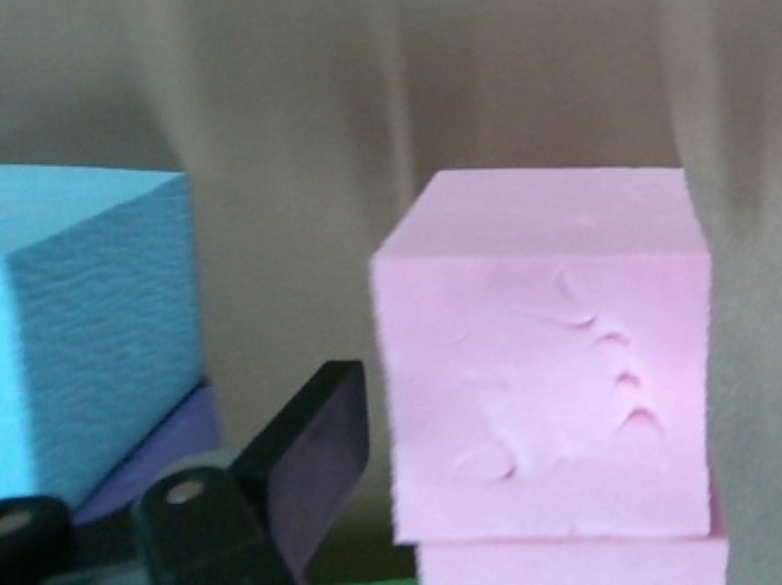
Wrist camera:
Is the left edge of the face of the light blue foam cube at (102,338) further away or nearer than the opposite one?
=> nearer
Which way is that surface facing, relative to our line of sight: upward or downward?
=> down
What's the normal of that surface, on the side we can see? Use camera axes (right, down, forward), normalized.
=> x=0.96, y=0.09, z=-0.28
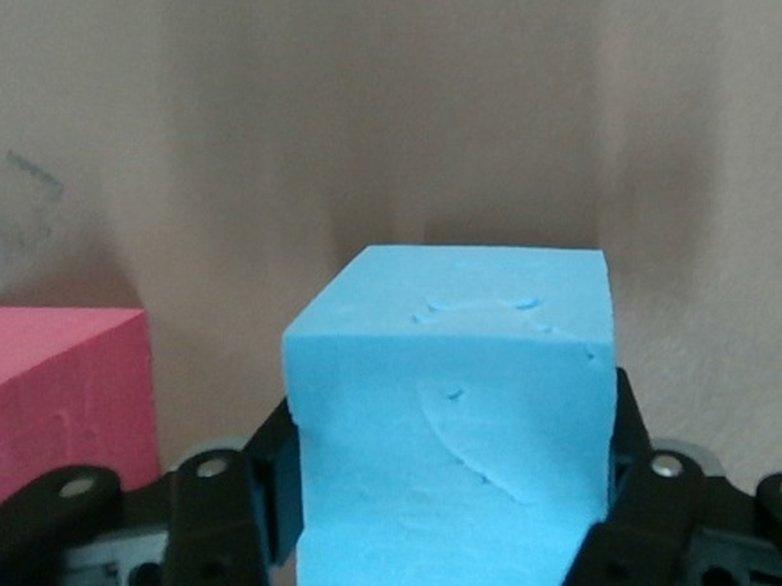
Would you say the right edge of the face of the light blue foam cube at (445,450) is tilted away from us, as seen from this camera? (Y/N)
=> N
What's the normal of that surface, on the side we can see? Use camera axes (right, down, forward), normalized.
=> x=-0.25, y=0.34, z=-0.91
